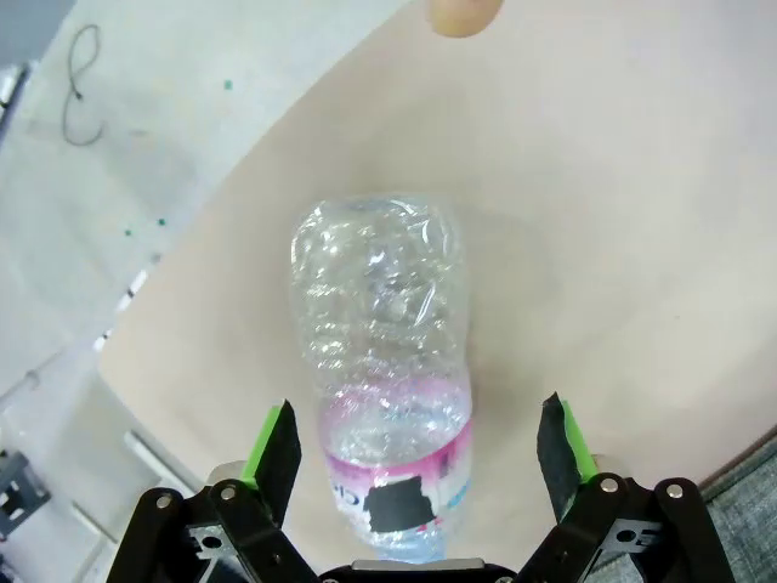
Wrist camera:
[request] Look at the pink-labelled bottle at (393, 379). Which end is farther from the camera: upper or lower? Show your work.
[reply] Ends: upper (380, 195); lower (406, 563)
Axis, lower to upper (right, down, forward): x=-0.07, y=-0.98, z=-0.19
Result: The lower end
